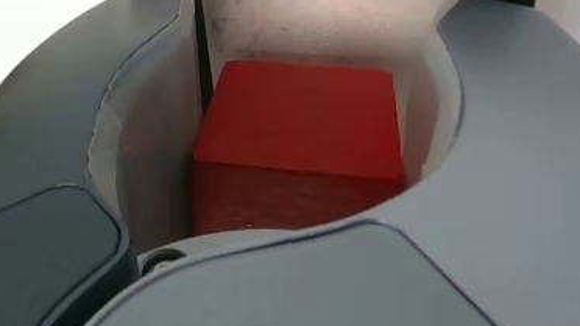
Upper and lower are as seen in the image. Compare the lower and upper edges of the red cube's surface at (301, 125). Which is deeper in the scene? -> upper
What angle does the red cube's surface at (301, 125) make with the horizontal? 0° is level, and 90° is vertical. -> 84°
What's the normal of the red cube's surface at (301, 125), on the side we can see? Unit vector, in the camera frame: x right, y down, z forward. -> (0.00, -0.71, -0.70)
